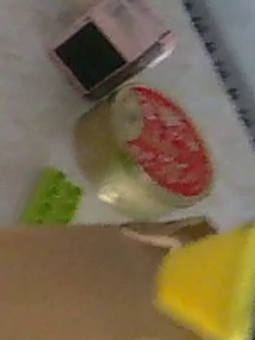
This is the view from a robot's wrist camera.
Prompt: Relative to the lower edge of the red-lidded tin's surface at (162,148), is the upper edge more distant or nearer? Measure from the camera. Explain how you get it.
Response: Normal (right, down, forward): (0.71, -0.43, -0.56)
Result: More distant

